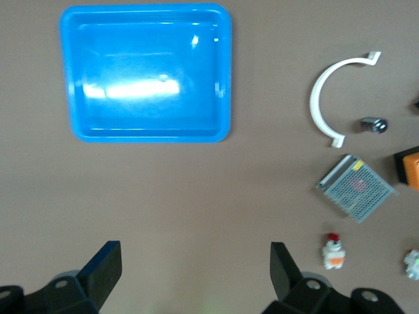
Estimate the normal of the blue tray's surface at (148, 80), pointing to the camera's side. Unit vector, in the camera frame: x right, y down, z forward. [-0.04, 0.21, -0.98]
